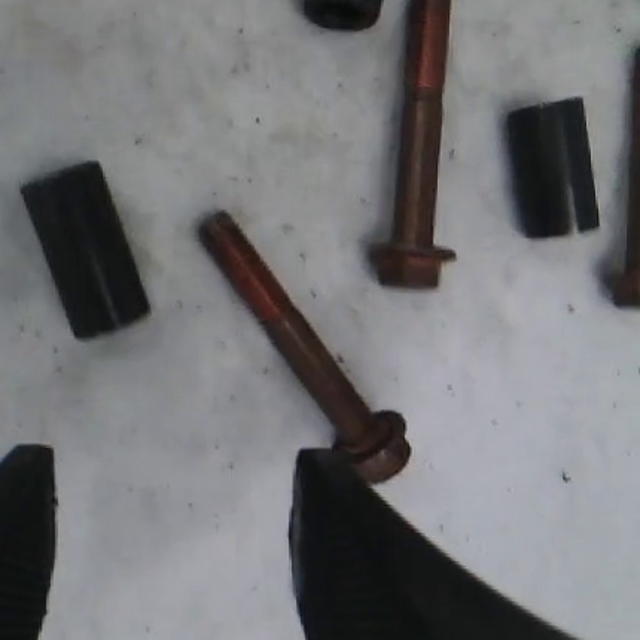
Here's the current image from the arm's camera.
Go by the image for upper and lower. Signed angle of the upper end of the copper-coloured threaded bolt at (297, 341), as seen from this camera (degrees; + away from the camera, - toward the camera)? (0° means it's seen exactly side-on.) -19
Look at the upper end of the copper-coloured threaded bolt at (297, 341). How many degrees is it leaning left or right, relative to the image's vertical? left by 36°
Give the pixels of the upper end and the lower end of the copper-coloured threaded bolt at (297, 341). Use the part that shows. (207, 217) and (395, 474)
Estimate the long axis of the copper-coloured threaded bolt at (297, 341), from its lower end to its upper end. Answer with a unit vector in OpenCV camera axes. x=-0.55, y=-0.78, z=-0.31
